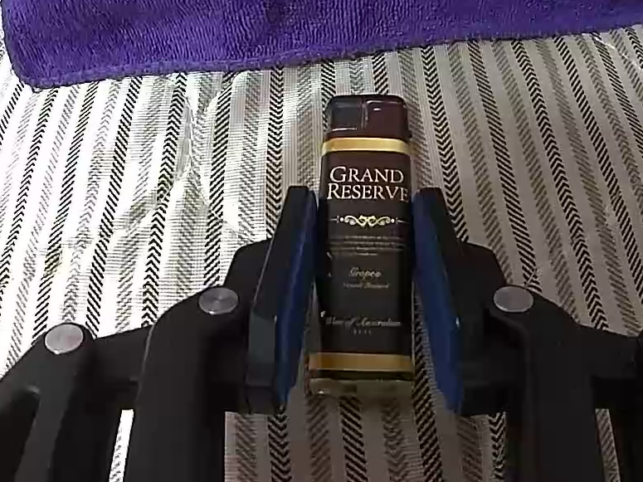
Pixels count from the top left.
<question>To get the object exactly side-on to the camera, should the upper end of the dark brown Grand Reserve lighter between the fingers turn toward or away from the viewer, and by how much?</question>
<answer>Turn it toward the viewer by 18 degrees.</answer>
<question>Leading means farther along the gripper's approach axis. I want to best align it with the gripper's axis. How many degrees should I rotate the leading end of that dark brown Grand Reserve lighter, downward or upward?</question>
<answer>Turn it down by 39 degrees.</answer>
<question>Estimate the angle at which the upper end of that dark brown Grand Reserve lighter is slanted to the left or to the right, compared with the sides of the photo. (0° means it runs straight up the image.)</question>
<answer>0 degrees.</answer>
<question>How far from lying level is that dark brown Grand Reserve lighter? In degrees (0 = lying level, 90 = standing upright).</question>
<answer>4 degrees.</answer>
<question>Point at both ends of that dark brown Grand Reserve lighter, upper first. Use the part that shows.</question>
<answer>366,95 and 364,397</answer>
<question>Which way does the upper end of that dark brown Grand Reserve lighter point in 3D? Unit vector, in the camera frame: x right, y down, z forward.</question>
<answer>x=0.04, y=-0.96, z=0.29</answer>
